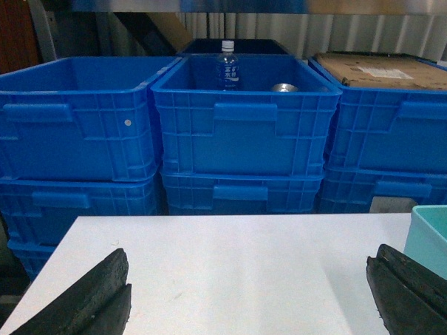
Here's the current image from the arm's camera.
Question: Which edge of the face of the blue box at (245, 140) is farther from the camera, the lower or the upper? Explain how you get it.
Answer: Normal (right, down, forward): (-0.03, 0.50, -0.87)
Result: lower

